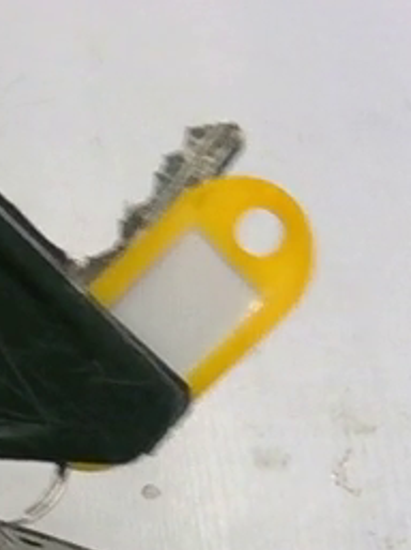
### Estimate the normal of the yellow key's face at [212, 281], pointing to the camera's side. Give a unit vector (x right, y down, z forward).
x=0.14, y=-0.09, z=-0.99

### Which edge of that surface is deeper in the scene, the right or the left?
right

